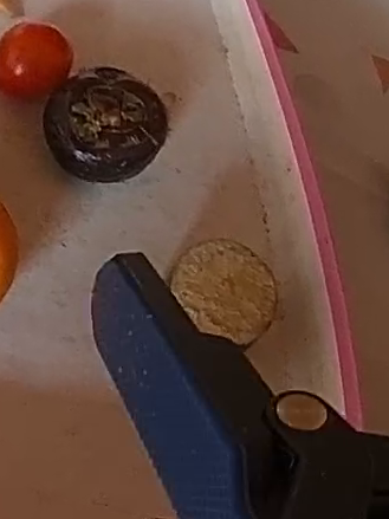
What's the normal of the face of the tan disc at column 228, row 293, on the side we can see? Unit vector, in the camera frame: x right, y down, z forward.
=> [0.39, -0.47, -0.79]
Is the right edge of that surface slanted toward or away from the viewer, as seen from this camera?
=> away
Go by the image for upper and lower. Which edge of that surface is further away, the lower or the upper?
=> upper
